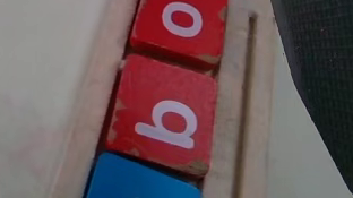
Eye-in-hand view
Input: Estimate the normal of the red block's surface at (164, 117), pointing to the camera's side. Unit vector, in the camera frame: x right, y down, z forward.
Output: (0.26, -0.30, -0.92)
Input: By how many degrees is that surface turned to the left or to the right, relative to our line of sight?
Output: 14 degrees right
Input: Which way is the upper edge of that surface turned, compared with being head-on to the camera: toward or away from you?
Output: away
